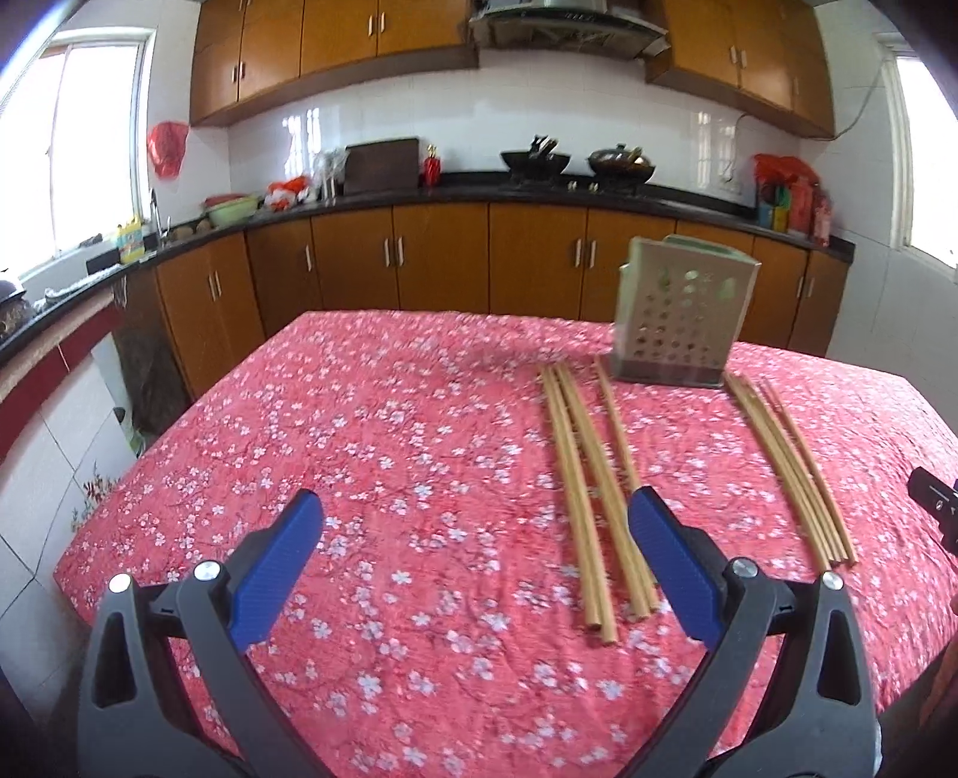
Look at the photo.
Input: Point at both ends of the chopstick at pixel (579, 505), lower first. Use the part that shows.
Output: (603, 645) and (546, 365)
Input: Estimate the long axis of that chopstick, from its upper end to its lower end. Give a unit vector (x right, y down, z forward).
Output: (-0.03, 0.54, -0.84)
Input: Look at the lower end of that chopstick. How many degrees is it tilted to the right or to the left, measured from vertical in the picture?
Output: 12° to the right
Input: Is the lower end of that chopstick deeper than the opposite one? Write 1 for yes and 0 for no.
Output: 0
